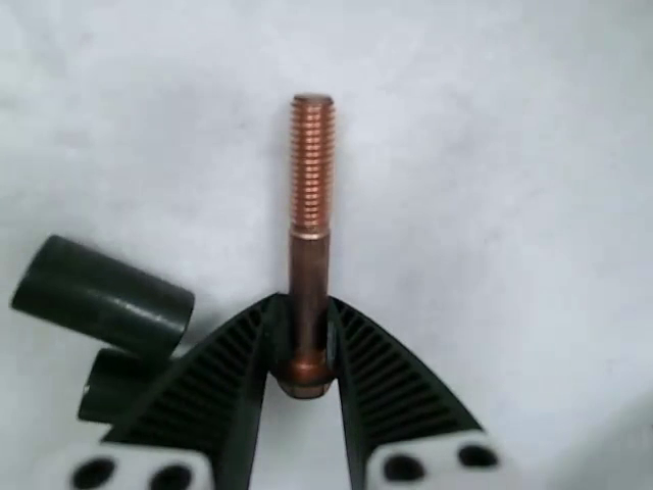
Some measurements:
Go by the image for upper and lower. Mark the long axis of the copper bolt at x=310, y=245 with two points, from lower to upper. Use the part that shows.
x=305, y=397 and x=314, y=94
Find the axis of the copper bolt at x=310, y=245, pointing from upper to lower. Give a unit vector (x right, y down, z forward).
x=-0.04, y=0.91, z=0.41
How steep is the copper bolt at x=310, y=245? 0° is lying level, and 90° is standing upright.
5 deg.
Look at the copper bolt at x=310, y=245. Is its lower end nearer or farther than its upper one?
Farther.
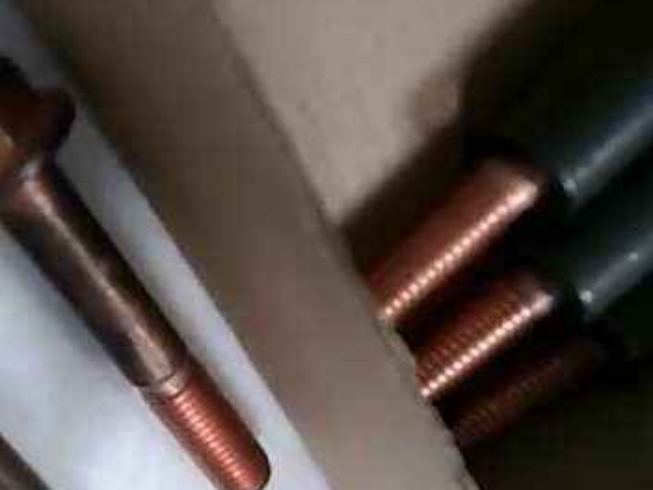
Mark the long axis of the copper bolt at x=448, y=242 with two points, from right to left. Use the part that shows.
x=526, y=169 and x=375, y=310
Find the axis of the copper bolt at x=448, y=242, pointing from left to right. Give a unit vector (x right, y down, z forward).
x=0.69, y=-0.72, z=-0.01
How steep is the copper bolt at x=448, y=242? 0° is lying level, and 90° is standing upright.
13 deg.
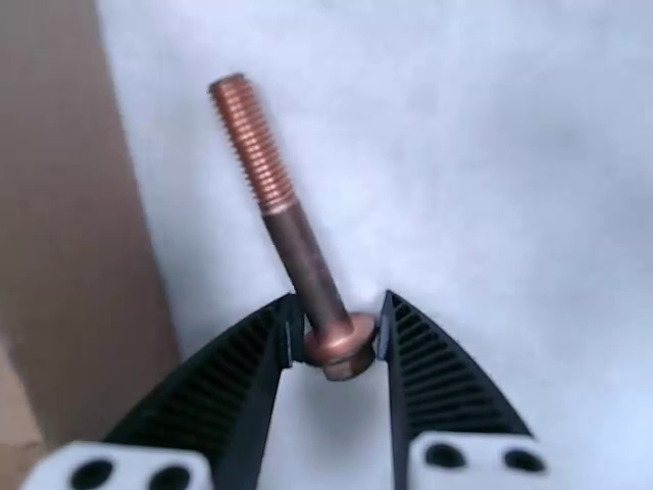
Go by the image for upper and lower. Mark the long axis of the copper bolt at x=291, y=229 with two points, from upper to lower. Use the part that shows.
x=225, y=76 and x=354, y=376
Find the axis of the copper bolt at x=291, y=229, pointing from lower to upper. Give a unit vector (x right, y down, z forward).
x=-0.37, y=-0.90, z=-0.23
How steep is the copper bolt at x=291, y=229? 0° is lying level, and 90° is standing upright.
8 deg.
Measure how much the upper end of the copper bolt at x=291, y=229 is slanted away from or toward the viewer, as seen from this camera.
11 deg toward the viewer.
